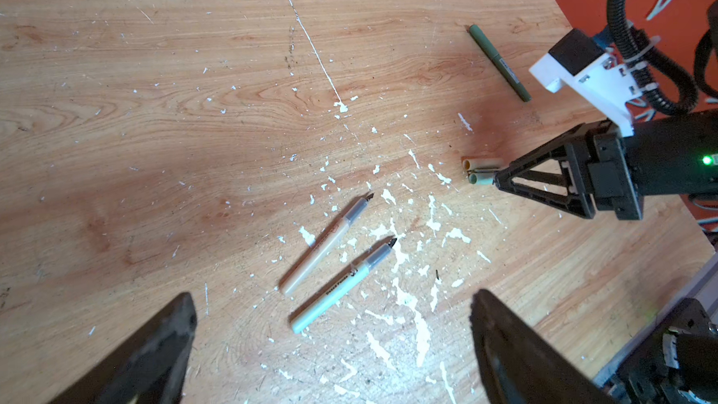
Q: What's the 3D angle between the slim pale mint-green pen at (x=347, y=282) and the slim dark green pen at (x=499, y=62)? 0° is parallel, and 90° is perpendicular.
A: 87 deg
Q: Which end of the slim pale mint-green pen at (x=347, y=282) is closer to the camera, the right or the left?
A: the left end
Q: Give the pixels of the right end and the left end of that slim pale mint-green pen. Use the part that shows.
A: (x=396, y=239) and (x=292, y=329)
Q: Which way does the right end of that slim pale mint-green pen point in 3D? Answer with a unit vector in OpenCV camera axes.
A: x=0.76, y=-0.51, z=0.41
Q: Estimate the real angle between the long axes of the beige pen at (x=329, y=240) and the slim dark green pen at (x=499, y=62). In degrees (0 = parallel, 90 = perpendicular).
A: 82 deg
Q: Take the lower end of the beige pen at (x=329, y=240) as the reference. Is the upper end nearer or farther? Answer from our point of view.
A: farther
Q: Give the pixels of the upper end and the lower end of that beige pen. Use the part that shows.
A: (x=372, y=193) and (x=282, y=292)
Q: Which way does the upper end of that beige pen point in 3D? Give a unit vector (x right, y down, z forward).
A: x=0.65, y=-0.66, z=0.38
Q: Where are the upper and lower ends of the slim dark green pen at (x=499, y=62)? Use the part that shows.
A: (x=470, y=26) and (x=529, y=100)
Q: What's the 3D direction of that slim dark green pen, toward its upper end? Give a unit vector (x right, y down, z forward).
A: x=-0.57, y=-0.82, z=-0.07
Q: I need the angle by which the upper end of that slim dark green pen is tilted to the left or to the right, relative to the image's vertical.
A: 38 deg to the left
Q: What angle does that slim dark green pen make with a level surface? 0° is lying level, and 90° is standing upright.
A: 0 deg
